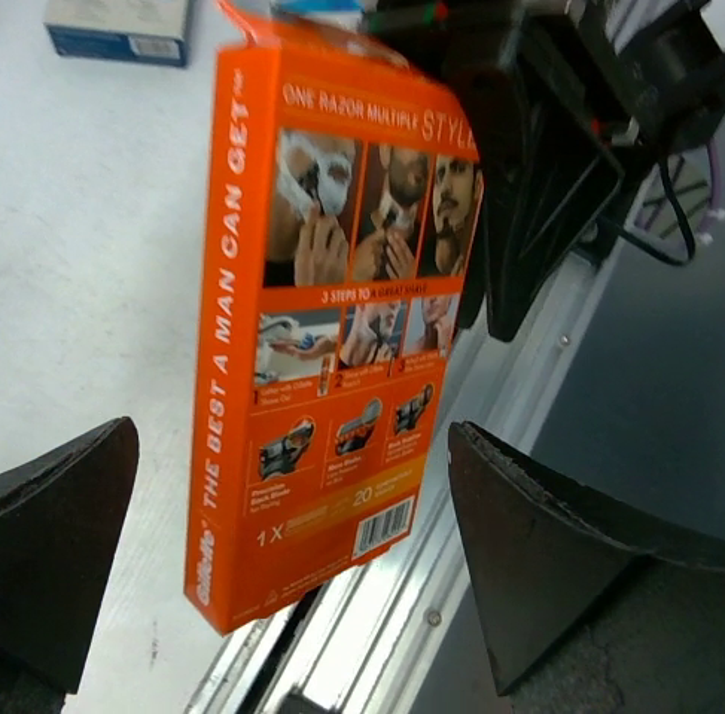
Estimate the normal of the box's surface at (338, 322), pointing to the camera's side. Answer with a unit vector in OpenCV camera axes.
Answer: x=0.69, y=0.33, z=-0.64
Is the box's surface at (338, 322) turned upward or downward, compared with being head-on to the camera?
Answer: Down
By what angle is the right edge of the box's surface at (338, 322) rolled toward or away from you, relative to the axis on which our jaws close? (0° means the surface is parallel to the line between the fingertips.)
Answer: Away by 41 degrees
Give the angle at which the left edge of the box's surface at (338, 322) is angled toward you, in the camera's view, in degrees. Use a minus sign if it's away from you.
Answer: 44
